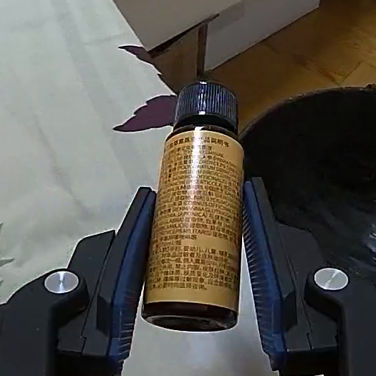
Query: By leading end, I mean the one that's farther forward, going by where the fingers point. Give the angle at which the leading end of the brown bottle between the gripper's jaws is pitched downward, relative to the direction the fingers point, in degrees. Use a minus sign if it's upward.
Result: -35
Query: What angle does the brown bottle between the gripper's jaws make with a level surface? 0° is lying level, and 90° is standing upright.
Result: 9 degrees
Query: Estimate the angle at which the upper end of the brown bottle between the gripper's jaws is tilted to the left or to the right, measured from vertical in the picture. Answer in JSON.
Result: {"direction": "right", "degrees": 5}
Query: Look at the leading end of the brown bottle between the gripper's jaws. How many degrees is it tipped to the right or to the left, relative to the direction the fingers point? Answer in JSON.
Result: {"direction": "right", "degrees": 6}
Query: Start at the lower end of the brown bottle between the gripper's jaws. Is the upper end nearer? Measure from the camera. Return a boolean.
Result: false
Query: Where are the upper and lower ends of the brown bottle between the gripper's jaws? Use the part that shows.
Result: 209,80 and 187,331
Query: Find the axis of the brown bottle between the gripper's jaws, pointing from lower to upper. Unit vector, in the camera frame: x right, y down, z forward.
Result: x=0.09, y=-0.89, z=0.45
